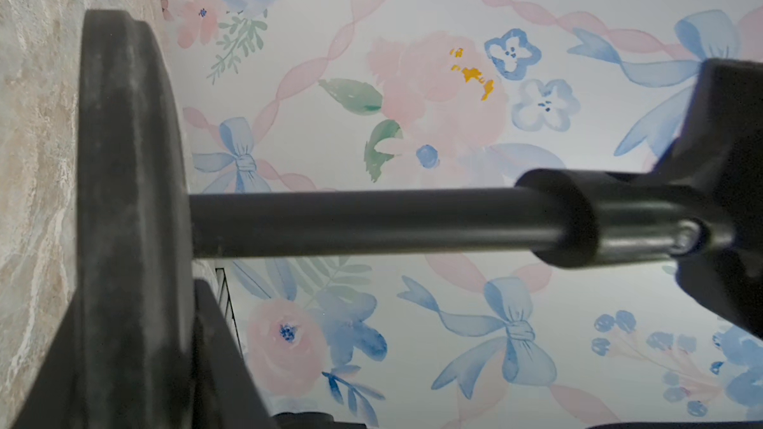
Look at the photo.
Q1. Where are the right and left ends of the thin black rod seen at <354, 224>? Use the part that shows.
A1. <575, 215> and <191, 230>

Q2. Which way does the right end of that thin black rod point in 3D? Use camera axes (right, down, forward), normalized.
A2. x=0.85, y=-0.11, z=0.51

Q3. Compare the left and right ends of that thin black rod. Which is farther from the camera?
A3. Right

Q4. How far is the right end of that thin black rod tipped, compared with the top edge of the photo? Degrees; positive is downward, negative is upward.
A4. -2

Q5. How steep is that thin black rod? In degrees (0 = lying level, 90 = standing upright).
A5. 67 deg

